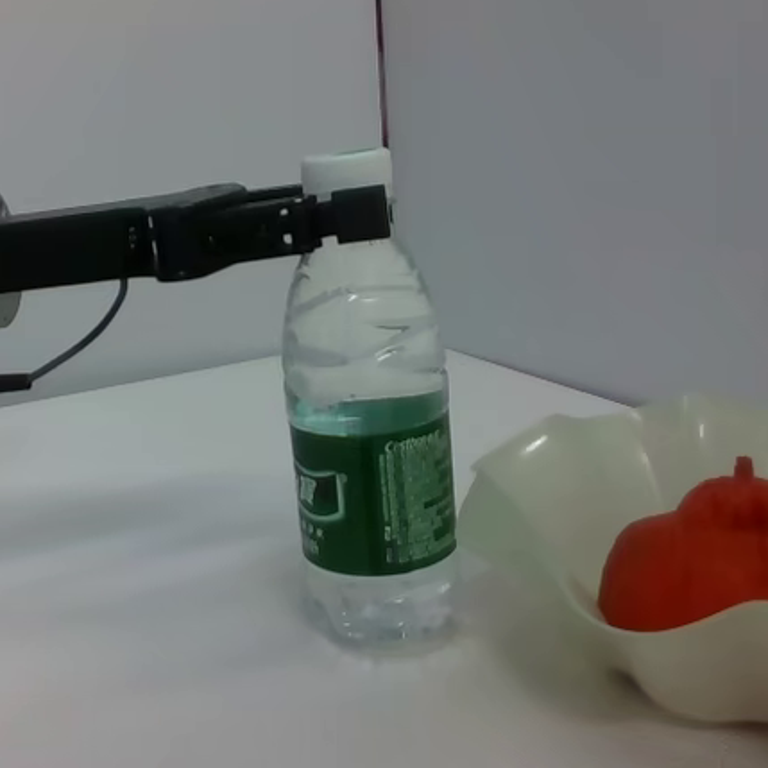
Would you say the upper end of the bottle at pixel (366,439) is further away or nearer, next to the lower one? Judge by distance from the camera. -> Nearer.
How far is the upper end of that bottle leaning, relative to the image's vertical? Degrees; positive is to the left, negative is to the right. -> 5
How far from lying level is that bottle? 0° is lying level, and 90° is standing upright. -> 84°.
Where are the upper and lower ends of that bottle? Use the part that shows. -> (348,242) and (385,645)
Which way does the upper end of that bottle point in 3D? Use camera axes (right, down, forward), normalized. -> [-0.09, -0.98, -0.15]
